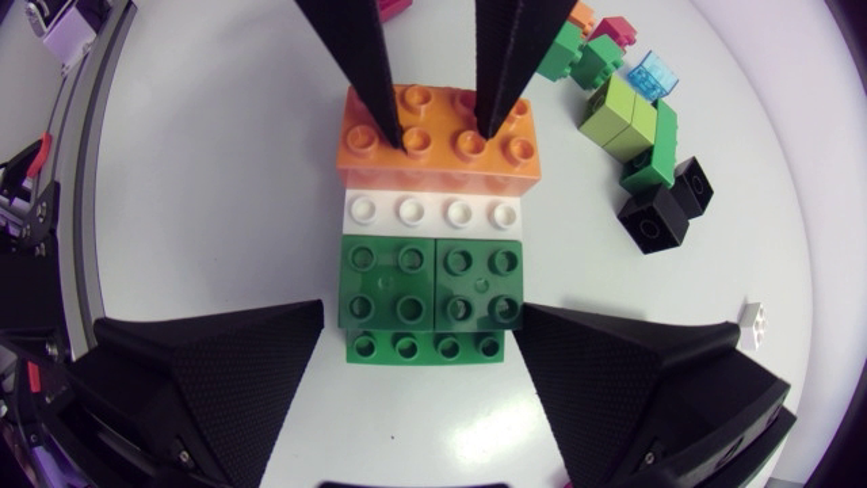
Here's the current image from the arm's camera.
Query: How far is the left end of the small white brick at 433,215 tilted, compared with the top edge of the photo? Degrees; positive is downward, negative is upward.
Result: -3
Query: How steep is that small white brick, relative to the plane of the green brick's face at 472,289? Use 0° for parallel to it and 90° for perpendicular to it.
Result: 4 deg
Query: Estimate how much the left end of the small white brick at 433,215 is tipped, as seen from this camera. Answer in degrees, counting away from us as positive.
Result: -6
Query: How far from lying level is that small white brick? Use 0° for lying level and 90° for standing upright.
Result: 1 deg
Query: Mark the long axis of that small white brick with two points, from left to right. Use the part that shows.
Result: 343,211 and 523,220
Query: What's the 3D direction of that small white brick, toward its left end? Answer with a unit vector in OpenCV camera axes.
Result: (-0.99, -0.04, -0.10)
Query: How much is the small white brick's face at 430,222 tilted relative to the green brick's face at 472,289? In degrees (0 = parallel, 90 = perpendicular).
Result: 4 deg
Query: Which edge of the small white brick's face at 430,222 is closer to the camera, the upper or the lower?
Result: lower
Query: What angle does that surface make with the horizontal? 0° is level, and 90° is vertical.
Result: 4 deg
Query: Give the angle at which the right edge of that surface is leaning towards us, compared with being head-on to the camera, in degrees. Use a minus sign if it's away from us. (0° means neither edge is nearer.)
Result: -6
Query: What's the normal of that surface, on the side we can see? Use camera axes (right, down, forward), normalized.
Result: (0.11, -0.10, -0.99)
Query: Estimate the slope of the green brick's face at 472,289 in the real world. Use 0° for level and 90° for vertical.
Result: 6 deg
